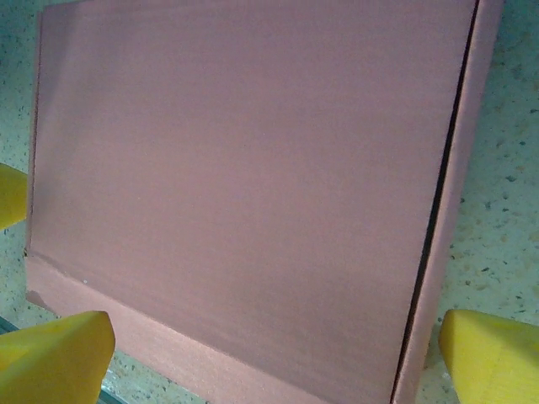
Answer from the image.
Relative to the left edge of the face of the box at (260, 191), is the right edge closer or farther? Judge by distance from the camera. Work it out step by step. Normal (right, down, forward): x=-0.48, y=0.01, z=-0.88
Result: Closer
